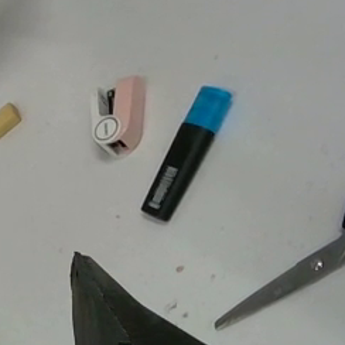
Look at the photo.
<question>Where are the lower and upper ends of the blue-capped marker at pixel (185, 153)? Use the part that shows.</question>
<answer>(152, 215) and (220, 87)</answer>
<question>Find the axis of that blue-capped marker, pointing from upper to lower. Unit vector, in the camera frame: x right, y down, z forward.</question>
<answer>(-0.45, 0.88, -0.17)</answer>
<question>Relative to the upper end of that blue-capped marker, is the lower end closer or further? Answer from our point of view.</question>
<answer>closer</answer>
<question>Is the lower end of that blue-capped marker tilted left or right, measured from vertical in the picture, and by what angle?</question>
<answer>28 degrees left</answer>
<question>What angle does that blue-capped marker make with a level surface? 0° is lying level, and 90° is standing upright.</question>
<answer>2 degrees</answer>
